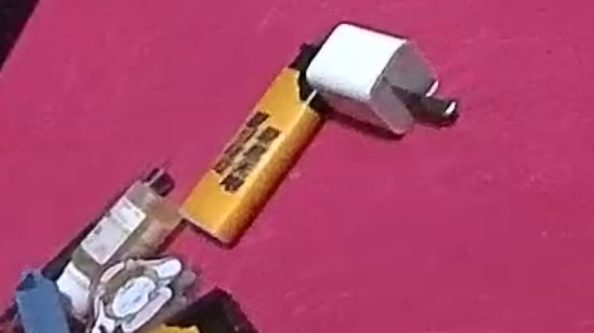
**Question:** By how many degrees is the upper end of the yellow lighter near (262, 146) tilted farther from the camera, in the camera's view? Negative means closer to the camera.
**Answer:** 8

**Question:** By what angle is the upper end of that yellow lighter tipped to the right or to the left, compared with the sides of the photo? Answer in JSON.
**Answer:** {"direction": "right", "degrees": 33}

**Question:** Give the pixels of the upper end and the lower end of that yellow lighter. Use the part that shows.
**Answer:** (319, 57) and (203, 234)

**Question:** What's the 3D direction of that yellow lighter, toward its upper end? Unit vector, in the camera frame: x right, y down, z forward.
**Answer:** x=0.51, y=-0.85, z=0.13

